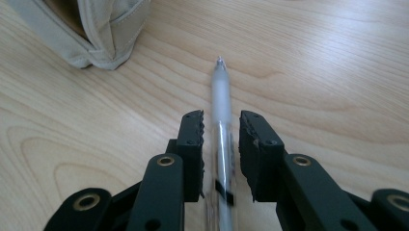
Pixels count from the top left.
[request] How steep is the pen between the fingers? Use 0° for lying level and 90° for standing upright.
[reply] 2 deg.
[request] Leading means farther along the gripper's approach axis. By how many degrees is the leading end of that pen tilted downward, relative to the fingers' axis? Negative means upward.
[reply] -45
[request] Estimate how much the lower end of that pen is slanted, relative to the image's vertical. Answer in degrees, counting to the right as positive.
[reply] 2
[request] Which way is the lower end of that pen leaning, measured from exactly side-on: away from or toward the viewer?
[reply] Toward.
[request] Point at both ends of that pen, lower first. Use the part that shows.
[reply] (225,230) and (219,57)
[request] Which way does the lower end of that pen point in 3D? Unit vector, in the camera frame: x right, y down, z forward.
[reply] [-0.01, 0.89, -0.46]
